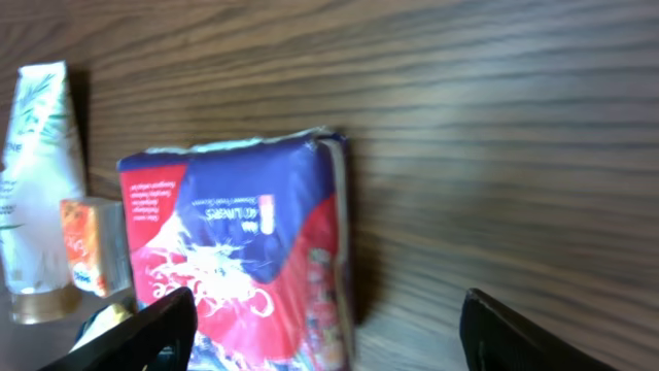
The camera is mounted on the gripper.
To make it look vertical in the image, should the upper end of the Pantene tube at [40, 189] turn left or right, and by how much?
turn it left by 3 degrees

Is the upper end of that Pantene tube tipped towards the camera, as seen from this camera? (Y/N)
Y

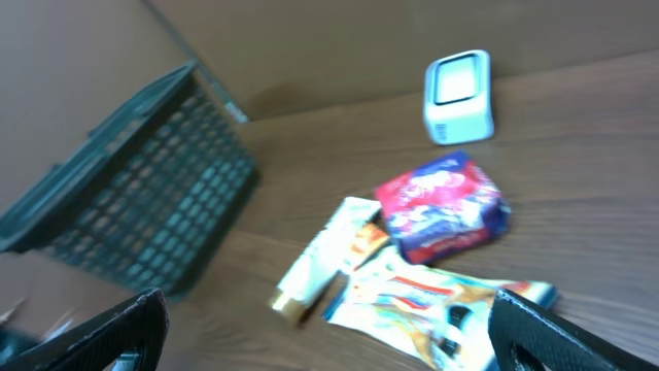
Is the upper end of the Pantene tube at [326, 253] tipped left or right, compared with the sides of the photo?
right

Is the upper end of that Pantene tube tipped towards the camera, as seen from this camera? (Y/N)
N

